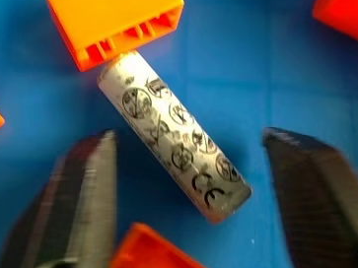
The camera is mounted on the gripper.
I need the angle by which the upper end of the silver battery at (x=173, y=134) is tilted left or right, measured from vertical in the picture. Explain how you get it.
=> Ends: upper (x=115, y=59); lower (x=234, y=211)
Result: left by 38 degrees
